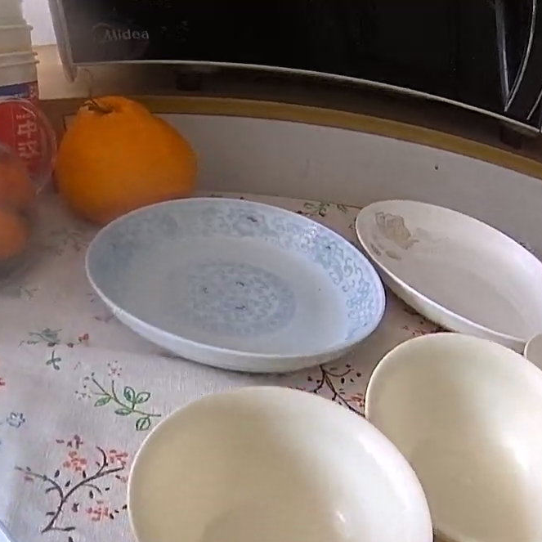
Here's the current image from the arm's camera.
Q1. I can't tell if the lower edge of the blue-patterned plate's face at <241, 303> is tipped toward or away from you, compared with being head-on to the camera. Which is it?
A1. Toward.

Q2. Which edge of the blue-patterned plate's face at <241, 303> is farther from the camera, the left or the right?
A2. Right.

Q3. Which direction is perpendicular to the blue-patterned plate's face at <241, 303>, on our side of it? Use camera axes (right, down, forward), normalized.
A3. (0.12, -0.83, -0.54)

